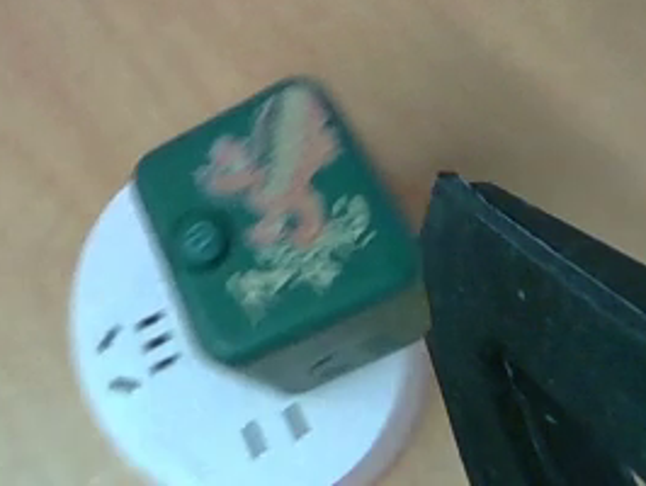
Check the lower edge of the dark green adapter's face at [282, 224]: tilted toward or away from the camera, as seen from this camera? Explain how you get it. Normal (right, down, forward): (-0.22, -0.21, -0.95)
Result: Toward
